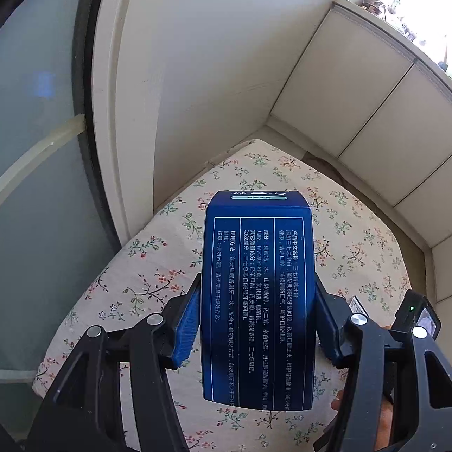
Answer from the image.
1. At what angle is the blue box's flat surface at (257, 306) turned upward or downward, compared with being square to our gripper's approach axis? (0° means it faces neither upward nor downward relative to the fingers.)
32° upward
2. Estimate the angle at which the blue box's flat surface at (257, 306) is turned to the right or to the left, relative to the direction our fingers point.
3° to the left
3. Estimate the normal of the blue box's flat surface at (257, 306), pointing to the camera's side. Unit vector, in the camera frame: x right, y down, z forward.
(-0.17, -0.28, -0.95)
